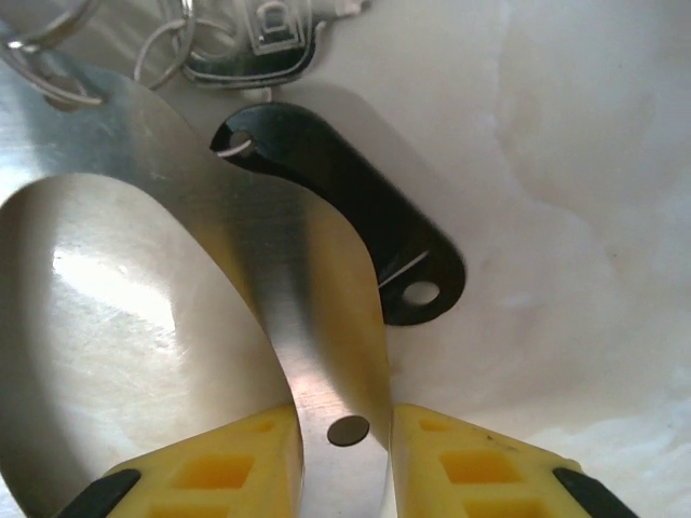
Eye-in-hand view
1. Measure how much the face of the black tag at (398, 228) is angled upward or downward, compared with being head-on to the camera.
Downward by 23°.
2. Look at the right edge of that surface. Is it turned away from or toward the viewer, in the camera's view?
Away from the viewer.
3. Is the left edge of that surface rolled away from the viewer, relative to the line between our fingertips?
No.
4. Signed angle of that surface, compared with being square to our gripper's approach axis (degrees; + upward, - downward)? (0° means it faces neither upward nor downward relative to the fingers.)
-1
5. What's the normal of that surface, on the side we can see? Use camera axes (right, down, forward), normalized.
x=0.18, y=0.44, z=-0.88
